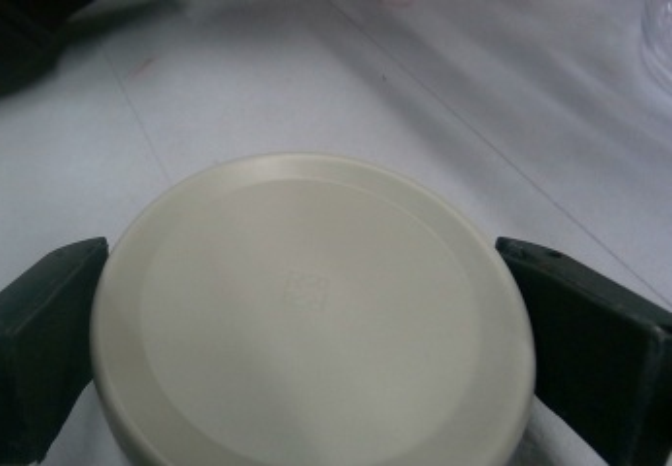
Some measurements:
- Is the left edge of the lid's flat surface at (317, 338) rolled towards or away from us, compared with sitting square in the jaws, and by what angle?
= 1° away
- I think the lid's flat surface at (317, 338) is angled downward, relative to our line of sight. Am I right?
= no
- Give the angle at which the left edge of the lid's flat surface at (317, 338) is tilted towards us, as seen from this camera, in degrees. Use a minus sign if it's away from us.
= 6
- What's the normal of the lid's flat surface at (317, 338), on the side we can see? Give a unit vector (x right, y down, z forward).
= [0.13, -0.57, -0.81]
